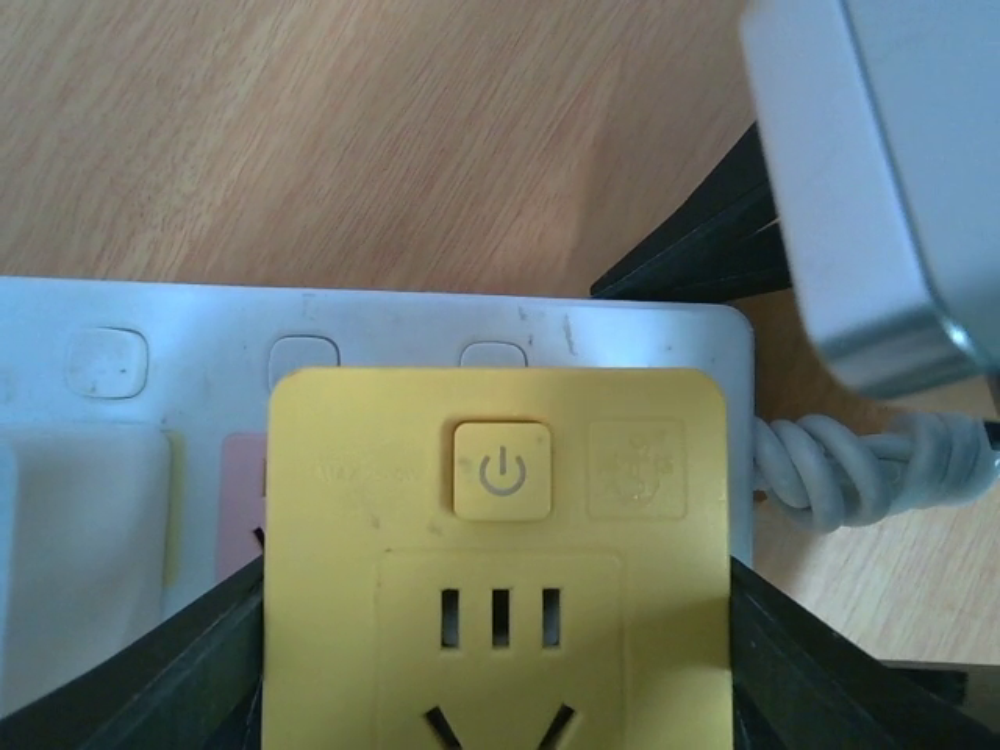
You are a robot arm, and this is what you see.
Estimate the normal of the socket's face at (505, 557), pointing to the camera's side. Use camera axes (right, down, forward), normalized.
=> [0.05, -0.11, -0.99]
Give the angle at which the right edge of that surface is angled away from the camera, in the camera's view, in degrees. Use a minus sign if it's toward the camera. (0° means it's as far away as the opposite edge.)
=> 4
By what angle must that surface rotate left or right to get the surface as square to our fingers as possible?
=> Turn it left by 4°.
